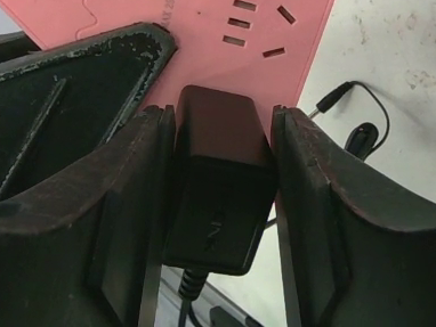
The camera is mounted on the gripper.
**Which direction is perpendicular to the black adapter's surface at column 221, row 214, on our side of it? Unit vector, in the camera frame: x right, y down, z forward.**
[0.06, 0.48, -0.87]

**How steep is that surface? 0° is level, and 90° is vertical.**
65 deg

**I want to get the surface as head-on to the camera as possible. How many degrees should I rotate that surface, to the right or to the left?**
turn it to the left by 5 deg

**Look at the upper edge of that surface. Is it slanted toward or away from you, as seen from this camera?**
toward me

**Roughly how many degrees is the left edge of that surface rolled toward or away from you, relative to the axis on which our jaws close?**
toward me by 5 deg

